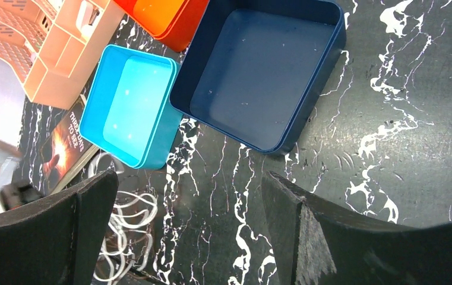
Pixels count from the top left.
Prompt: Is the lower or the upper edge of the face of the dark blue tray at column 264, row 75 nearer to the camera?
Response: lower

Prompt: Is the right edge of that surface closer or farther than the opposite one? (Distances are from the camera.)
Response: closer

